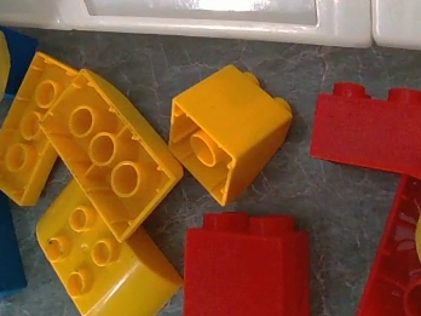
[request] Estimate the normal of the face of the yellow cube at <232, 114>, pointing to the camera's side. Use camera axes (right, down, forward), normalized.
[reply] [0.12, -0.55, -0.83]
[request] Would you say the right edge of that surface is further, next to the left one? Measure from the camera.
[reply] Yes
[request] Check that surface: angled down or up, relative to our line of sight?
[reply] Up
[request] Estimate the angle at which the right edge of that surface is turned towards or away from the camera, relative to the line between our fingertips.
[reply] 4° away
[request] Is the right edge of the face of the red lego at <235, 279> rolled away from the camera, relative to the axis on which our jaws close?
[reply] No
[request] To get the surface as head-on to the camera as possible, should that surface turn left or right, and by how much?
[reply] Turn it 20° right
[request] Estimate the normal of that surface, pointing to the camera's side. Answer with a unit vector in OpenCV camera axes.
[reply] [-0.39, -0.04, -0.92]
